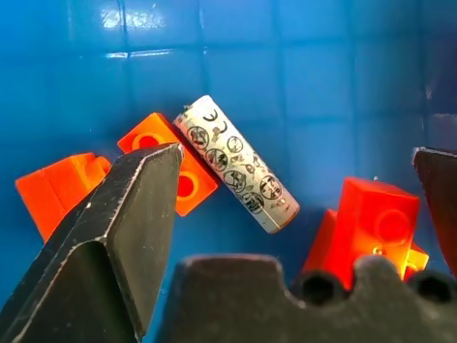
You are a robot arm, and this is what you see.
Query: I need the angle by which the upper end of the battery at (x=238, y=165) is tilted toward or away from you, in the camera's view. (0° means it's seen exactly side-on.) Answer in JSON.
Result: {"direction": "toward", "degrees": 5}
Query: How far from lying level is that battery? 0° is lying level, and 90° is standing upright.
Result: 3 degrees
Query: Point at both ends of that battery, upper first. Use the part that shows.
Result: (x=188, y=106) and (x=287, y=223)
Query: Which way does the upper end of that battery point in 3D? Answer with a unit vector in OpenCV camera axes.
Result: [-0.64, -0.76, -0.07]
